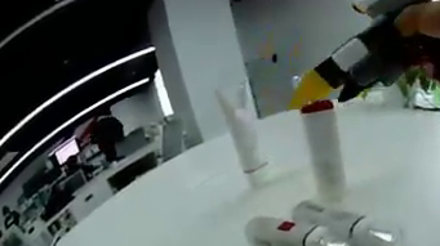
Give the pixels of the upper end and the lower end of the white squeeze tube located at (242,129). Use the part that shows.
(230,86) and (255,173)
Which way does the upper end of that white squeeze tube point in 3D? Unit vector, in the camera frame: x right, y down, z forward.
x=-0.31, y=-0.95, z=-0.06
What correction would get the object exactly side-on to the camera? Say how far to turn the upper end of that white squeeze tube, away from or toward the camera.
turn it away from the camera by 7°
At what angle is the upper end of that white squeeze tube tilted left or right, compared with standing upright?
0°
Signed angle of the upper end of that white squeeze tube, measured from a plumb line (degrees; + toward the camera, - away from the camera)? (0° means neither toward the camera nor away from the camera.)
-1
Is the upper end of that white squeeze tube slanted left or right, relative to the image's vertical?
left
